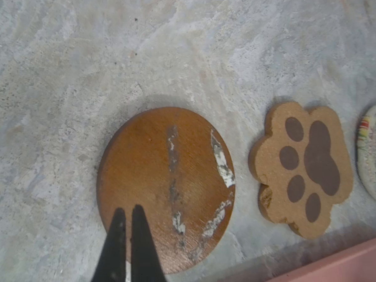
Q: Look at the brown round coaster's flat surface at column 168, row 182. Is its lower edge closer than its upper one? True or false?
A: False
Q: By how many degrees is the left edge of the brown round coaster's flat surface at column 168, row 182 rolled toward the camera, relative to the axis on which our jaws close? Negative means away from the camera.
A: 17
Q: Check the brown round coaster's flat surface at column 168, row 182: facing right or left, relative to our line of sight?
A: Right
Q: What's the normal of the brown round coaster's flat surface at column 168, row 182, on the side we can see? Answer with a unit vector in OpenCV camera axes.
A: (0.55, 0.10, -0.83)
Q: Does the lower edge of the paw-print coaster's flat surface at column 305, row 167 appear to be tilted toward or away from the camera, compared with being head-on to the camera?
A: Away
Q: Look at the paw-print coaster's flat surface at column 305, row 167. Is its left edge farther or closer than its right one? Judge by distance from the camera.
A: Closer
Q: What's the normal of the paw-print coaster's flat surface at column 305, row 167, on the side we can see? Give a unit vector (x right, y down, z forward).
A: (0.53, 0.08, -0.84)
